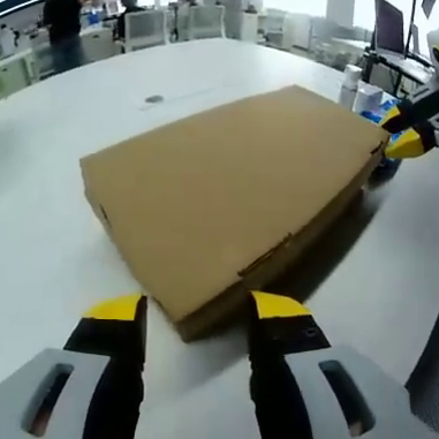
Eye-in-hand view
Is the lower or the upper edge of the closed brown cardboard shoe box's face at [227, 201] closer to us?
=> Lower.
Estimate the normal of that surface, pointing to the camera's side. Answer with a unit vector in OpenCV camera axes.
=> x=0.04, y=-0.61, z=-0.79
